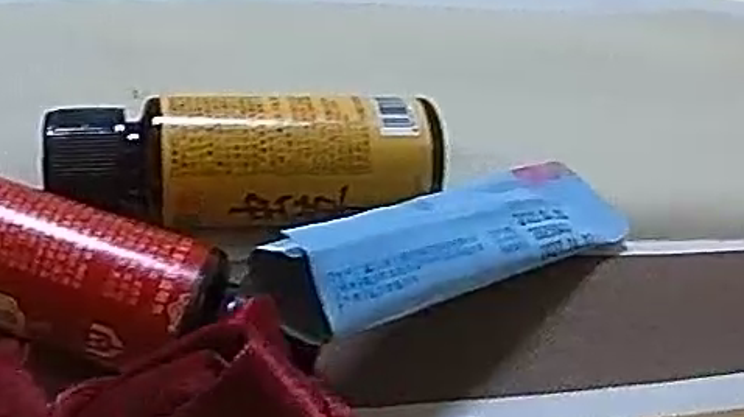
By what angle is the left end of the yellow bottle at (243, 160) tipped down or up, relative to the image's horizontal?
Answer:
1° down
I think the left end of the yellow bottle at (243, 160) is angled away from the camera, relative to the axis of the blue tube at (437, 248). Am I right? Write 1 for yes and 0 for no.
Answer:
1
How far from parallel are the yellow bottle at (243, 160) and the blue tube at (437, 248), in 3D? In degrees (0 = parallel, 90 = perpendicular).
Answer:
38°
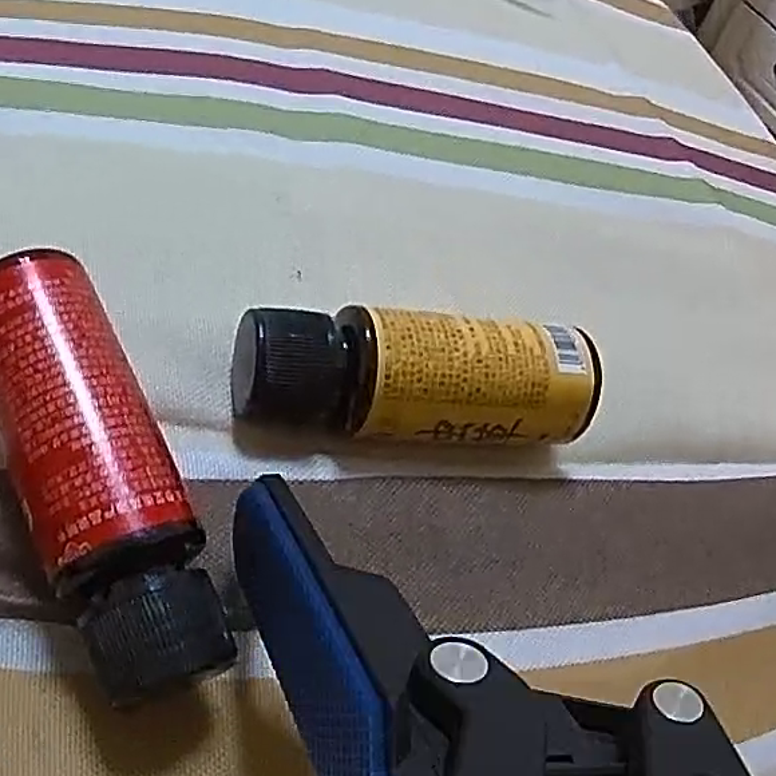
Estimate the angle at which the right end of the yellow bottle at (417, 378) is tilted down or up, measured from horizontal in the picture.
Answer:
4° down
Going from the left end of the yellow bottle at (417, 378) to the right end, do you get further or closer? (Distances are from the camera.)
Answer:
further
